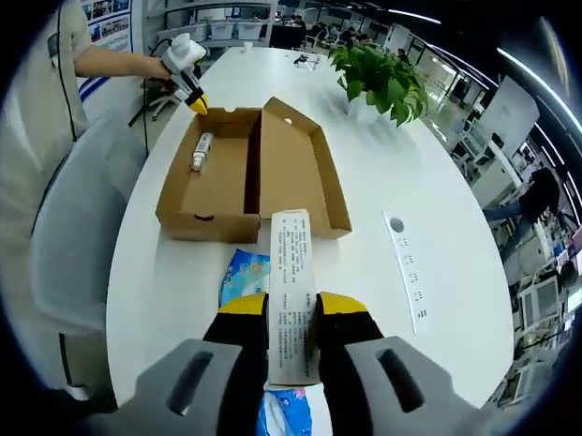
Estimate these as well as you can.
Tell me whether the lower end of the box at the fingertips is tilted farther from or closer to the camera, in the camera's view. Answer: closer to the camera
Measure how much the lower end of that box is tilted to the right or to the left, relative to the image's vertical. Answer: 0 degrees
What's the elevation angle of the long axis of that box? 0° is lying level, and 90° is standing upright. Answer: 5 degrees
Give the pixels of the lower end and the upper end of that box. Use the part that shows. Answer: (x=291, y=386) and (x=292, y=210)
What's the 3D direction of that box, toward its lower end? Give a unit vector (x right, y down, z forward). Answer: x=-0.01, y=0.80, z=-0.59
